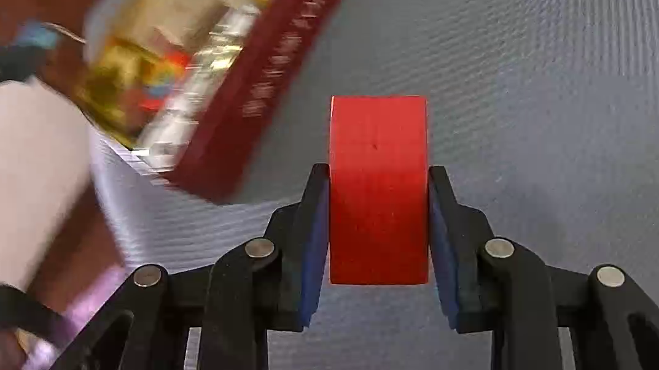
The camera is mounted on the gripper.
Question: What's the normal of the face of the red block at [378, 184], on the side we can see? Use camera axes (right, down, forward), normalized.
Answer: (-0.20, 0.00, -0.98)

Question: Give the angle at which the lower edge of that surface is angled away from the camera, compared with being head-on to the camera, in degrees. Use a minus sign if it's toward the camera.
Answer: 0

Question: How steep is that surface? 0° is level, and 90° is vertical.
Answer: 21 deg

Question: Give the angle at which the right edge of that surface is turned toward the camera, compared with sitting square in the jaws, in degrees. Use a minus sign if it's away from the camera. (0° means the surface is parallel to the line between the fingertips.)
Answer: 5

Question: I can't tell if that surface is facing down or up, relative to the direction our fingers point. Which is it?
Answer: up

